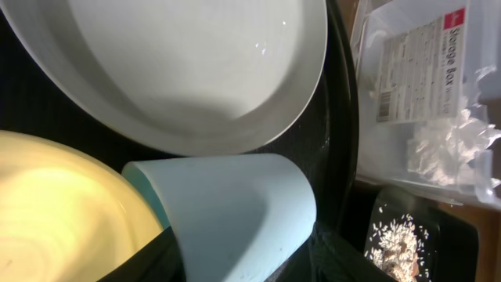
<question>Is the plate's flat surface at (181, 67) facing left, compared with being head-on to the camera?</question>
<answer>No.</answer>
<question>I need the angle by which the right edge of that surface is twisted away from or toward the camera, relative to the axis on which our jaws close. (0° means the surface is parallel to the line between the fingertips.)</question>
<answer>Away by 34 deg.</answer>
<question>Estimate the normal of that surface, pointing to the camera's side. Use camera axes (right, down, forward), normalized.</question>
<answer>x=0.55, y=-0.01, z=-0.83</answer>
